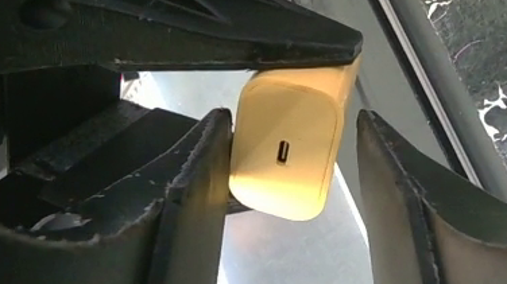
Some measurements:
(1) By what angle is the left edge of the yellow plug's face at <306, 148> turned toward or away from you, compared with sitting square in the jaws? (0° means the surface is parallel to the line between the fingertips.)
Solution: away by 12°
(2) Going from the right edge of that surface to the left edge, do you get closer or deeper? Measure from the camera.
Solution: deeper
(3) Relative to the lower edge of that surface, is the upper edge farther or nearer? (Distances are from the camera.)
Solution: nearer
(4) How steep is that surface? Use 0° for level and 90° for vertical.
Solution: 38°
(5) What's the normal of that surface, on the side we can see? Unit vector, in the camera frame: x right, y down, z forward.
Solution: x=-0.29, y=0.48, z=-0.83
